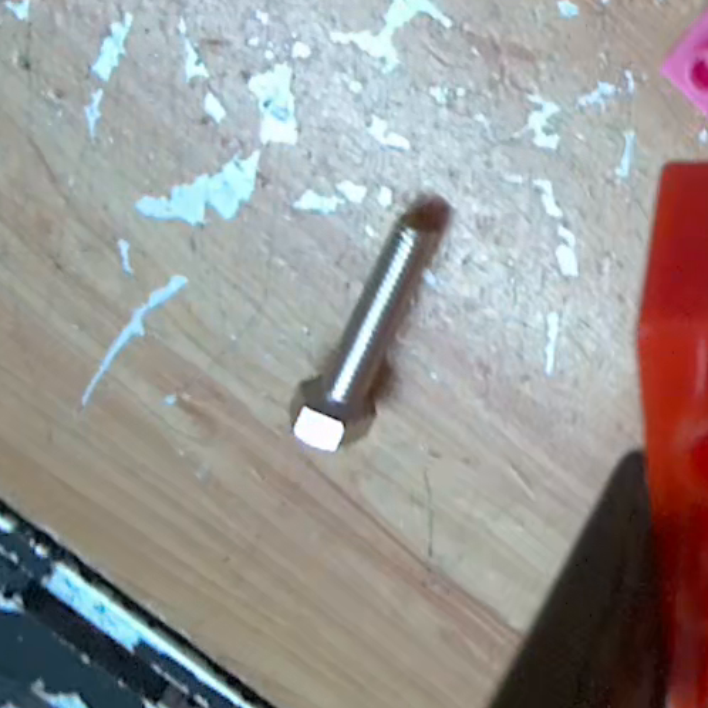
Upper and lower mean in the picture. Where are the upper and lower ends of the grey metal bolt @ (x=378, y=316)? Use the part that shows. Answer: (x=437, y=198) and (x=313, y=448)
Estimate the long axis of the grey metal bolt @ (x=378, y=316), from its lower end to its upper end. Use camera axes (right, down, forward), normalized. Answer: (0.36, -0.81, -0.47)
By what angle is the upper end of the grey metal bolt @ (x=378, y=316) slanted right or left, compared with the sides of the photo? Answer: 26 degrees right
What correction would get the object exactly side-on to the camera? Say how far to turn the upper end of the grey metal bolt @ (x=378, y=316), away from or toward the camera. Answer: Turn it 26 degrees away from the camera
